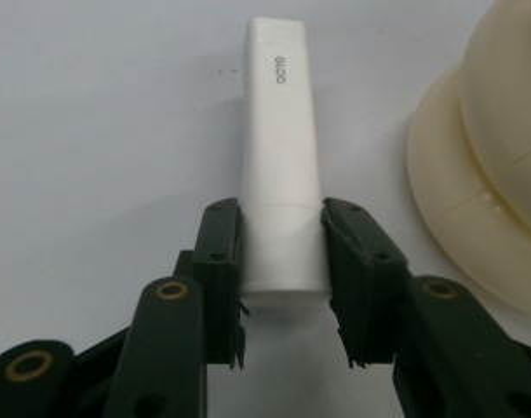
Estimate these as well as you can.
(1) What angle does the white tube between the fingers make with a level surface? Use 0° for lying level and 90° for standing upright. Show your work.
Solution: Ends: lower <286, 305>; upper <274, 16>
Axis, upper to lower (right, down, forward): [0.03, 0.94, -0.33]
Up: [0.12, -0.39, -0.91]
Result: 4 deg
